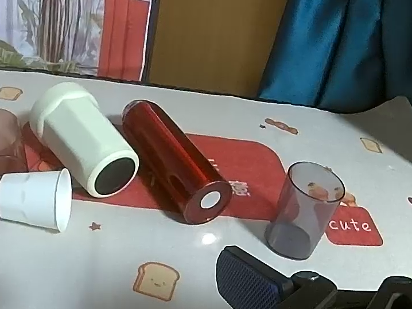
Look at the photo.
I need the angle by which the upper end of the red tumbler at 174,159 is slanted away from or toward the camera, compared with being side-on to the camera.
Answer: 41° away
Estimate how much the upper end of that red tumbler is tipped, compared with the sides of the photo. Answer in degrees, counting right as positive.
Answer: -39
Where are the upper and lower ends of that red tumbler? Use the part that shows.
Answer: 129,104 and 218,215
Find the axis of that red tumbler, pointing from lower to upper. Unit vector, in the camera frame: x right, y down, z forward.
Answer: [-0.53, -0.59, 0.61]
